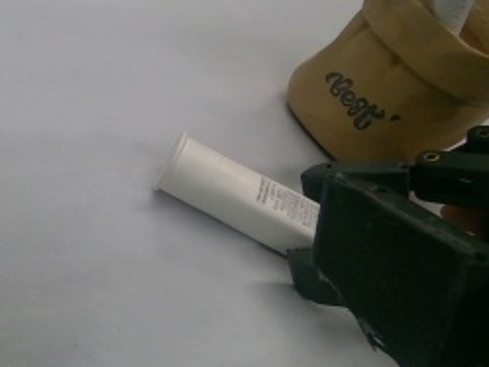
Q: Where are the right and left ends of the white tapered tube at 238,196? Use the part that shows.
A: 315,237 and 168,159
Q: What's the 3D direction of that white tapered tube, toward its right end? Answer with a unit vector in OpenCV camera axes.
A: (0.85, 0.47, 0.24)
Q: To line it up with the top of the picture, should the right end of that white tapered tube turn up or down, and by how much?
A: turn it up by 28°
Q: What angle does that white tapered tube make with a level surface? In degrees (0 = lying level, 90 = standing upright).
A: 3°
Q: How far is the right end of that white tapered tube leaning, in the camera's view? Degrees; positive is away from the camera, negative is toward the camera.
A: 15
